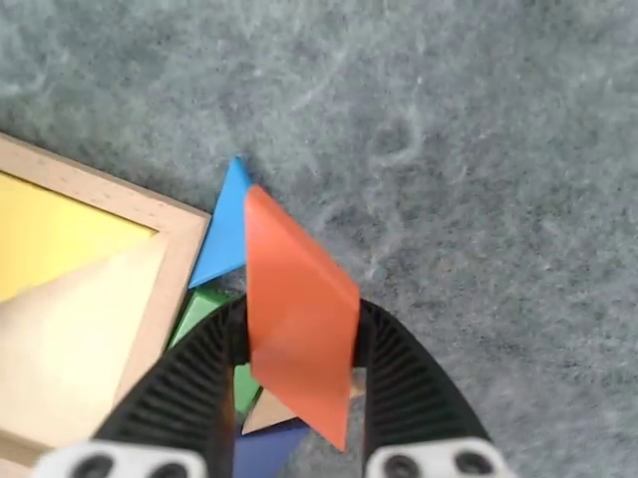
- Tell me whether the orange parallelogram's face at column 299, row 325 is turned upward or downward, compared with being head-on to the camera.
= down
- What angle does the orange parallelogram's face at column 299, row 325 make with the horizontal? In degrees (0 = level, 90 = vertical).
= 19°
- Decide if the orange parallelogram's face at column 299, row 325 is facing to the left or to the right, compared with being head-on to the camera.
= left
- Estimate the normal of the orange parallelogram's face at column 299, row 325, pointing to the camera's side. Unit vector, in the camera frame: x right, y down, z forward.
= [-0.13, 0.48, -0.87]
